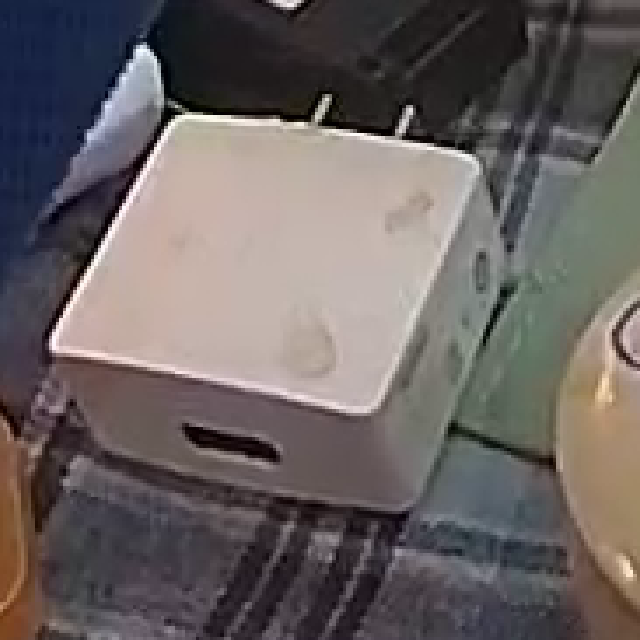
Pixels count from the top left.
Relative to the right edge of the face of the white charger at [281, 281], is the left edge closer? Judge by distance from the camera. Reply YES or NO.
NO
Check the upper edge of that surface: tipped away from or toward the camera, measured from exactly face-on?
Away from the camera.
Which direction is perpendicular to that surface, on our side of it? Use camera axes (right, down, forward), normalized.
(-0.20, -0.67, -0.72)
